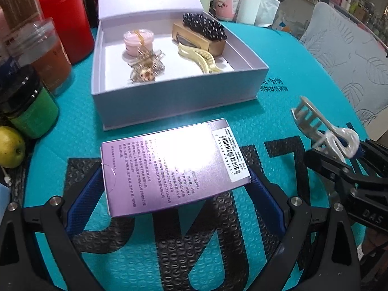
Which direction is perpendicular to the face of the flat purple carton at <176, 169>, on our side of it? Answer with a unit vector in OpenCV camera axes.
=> (0.14, -0.35, -0.93)
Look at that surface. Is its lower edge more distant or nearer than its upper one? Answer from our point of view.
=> Nearer
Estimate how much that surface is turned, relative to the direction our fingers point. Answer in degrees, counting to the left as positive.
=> -2
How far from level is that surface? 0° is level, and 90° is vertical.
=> 7 deg
